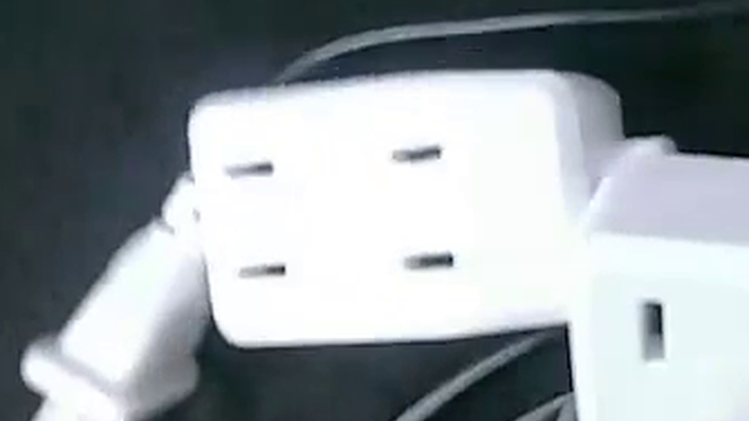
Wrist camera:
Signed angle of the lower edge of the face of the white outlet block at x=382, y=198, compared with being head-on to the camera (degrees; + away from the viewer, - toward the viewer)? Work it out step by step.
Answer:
Normal (right, down, forward): [-0.48, 0.18, -0.86]
Result: 11
